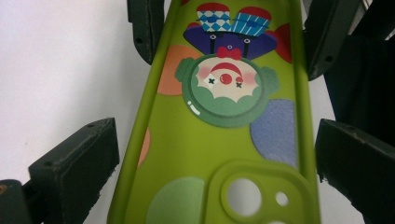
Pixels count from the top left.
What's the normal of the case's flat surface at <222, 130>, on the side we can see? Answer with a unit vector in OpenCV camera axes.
(-0.05, -0.39, -0.92)
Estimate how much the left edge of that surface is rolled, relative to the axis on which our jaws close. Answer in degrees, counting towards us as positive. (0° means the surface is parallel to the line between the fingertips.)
-3
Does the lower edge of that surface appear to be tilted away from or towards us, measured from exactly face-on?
Towards.
